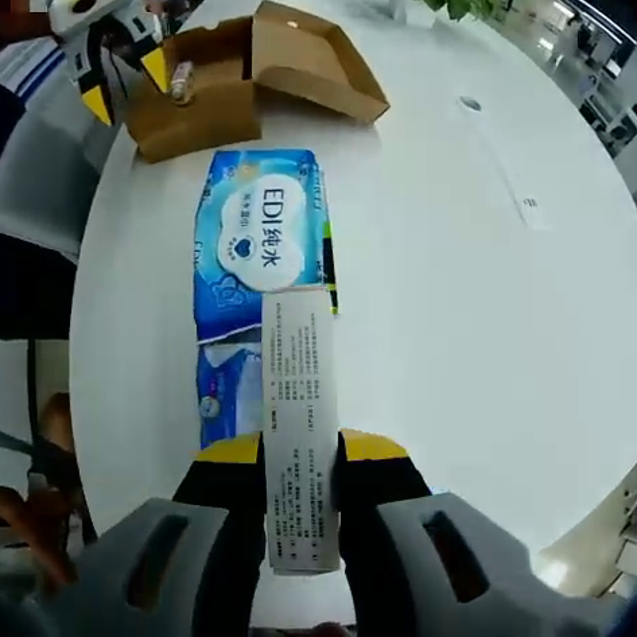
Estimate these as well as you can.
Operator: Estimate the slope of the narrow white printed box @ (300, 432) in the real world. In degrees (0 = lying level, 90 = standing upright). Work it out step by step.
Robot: Ends: upper (297, 288); lower (303, 573)
Axis, lower to upper (right, down, forward): [-0.04, -0.95, 0.32]
Up: [0.03, -0.20, -0.98]
Result: 7 degrees
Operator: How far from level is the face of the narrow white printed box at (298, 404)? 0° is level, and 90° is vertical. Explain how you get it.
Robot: Normal (right, down, forward): [-0.06, -0.33, -0.94]
Up: [0.03, -0.20, -0.98]
Result: 9 degrees
